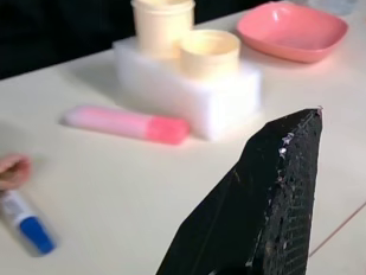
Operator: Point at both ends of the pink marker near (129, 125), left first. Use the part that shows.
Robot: (63, 113) and (189, 135)
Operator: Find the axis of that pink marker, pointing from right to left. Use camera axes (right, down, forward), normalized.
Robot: [-0.93, -0.19, 0.31]
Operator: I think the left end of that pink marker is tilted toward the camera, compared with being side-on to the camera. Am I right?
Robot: no
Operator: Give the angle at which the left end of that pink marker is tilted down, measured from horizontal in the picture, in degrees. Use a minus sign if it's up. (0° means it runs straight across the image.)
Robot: -10
